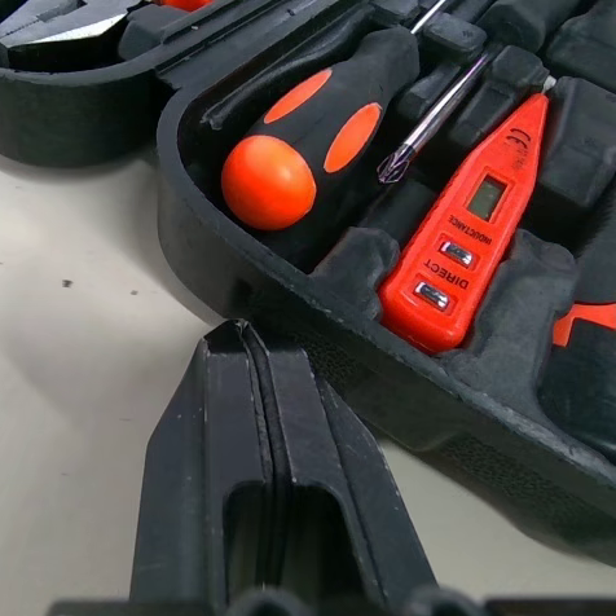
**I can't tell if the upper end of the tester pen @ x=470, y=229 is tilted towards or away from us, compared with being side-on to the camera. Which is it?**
Away

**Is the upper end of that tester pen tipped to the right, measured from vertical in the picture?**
Yes

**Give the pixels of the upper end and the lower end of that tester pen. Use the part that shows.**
x=541, y=93 and x=410, y=344

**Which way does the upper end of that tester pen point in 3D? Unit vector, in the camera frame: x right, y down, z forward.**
x=0.46, y=-0.66, z=0.60

